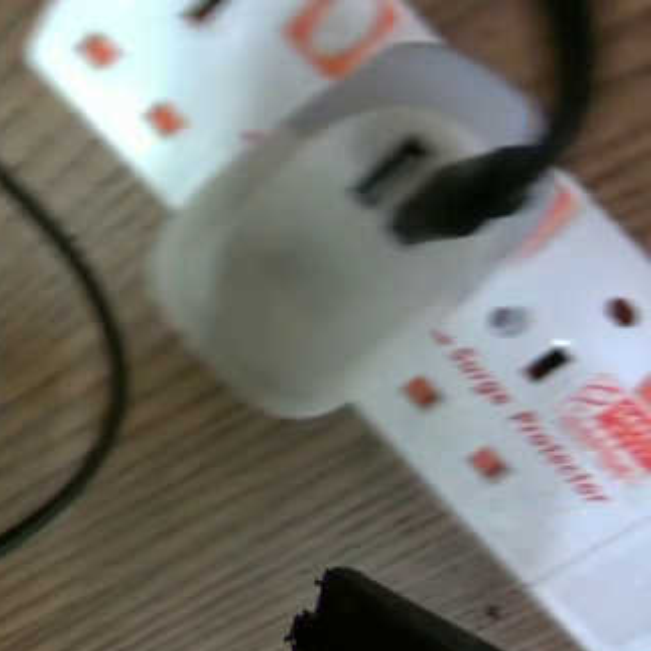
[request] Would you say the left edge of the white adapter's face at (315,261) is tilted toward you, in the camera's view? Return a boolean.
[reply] True
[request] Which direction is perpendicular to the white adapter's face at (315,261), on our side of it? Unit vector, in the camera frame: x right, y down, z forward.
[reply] x=0.15, y=0.15, z=-0.98
